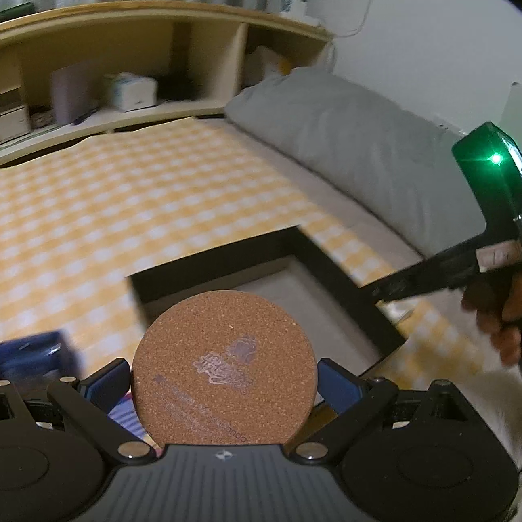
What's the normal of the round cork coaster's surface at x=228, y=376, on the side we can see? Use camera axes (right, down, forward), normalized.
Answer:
x=0.07, y=-0.55, z=-0.84
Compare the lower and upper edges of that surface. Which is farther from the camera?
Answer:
Upper.
